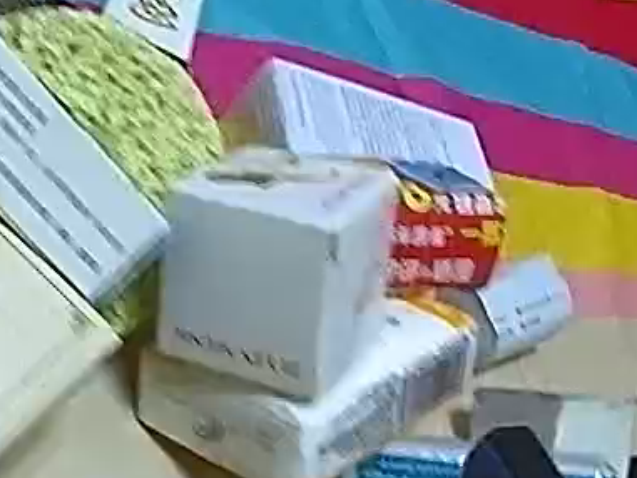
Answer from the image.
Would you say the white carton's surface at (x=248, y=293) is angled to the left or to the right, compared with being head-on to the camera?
Left.
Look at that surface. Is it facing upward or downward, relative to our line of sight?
Down.
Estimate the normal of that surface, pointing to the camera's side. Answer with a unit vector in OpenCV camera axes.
x=-0.40, y=0.28, z=-0.87
